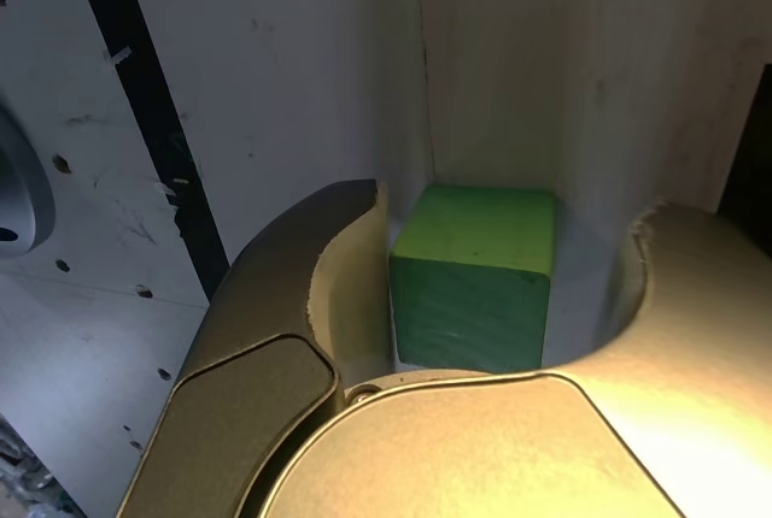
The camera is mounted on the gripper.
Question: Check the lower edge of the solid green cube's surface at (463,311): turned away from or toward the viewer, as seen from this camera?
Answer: away

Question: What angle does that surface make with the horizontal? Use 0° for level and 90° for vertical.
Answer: 3 degrees

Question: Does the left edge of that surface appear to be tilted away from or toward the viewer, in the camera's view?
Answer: away

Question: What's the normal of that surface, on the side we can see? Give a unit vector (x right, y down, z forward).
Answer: x=-0.31, y=0.53, z=-0.79

